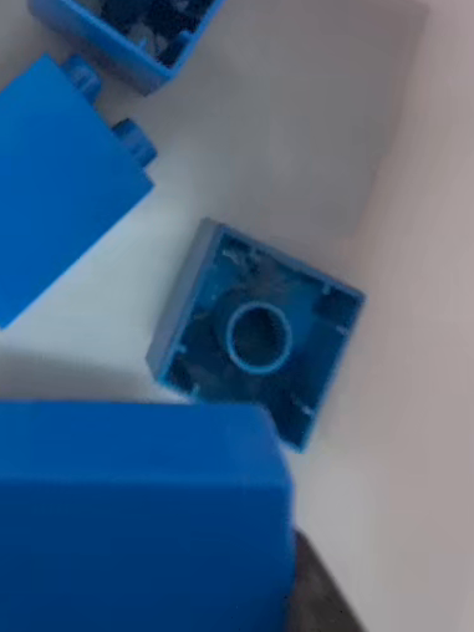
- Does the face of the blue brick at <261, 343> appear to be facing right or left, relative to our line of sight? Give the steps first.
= Normal (right, down, forward): (0.11, 0.10, -0.99)
Result: Right.
